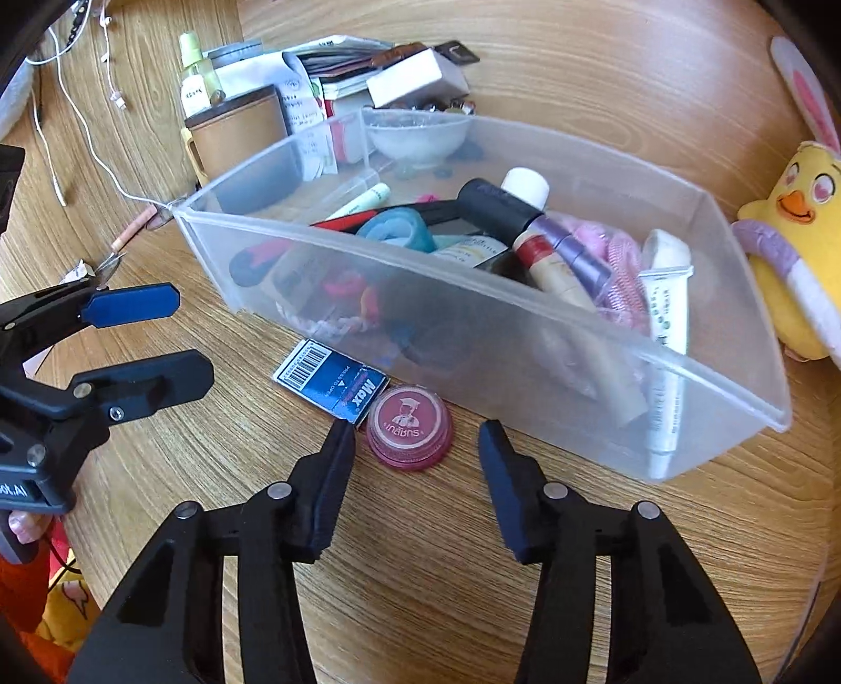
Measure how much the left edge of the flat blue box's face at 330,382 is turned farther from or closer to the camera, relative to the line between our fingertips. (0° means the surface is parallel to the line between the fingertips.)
3 degrees farther from the camera
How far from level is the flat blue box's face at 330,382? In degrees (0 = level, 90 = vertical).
1 degree
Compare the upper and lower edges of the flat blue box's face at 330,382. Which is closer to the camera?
the lower edge
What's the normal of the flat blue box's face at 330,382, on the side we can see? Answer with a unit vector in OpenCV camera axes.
x=-0.04, y=-0.61, z=-0.79
